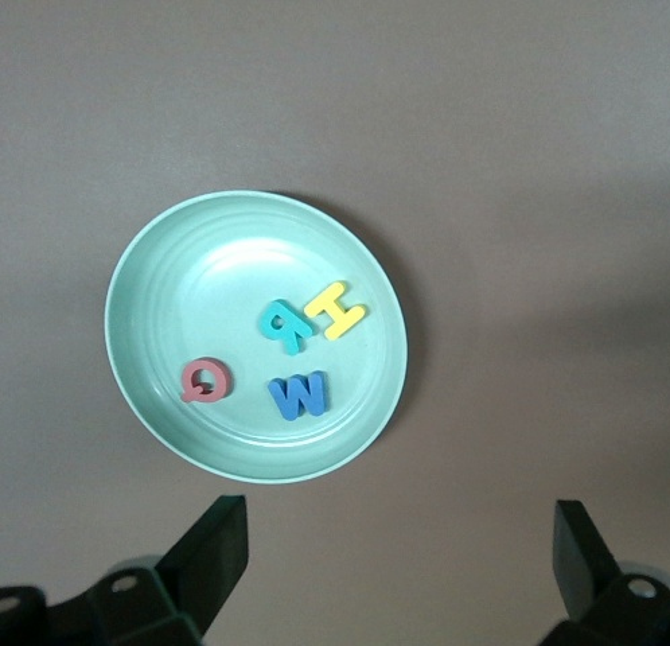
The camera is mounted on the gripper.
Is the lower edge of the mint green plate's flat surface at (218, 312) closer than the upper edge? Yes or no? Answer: no
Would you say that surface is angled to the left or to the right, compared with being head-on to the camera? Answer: left
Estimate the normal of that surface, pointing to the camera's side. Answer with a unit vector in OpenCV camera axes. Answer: [-0.21, 0.23, -0.95]
